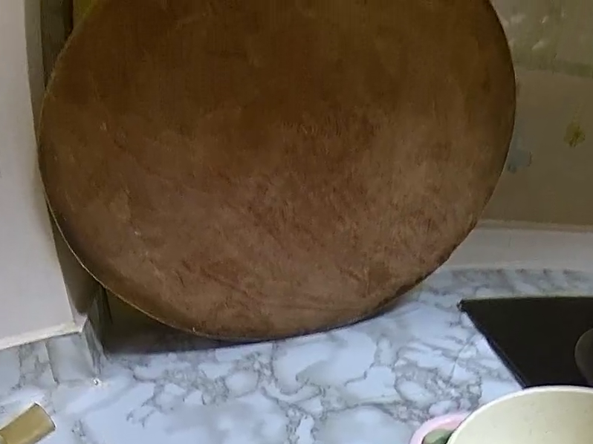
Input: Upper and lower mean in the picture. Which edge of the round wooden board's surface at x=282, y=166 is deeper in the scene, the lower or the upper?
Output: Lower
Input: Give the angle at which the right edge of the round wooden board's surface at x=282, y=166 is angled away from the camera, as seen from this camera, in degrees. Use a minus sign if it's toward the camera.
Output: 13
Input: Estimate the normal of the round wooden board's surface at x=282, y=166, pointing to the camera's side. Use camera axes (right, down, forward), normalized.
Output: (0.25, 0.32, -0.91)
